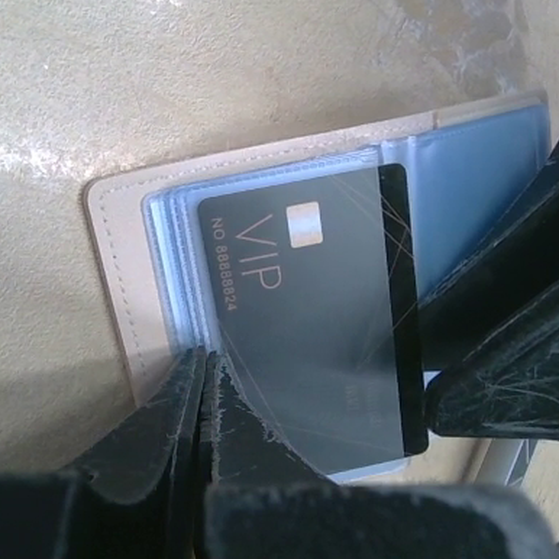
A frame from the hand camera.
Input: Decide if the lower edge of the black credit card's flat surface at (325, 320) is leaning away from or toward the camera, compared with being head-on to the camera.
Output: away
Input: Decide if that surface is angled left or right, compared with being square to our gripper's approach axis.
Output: right
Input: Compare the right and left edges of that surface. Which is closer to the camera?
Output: left
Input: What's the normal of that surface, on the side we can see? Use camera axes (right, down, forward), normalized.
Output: [0.24, 0.20, -0.95]
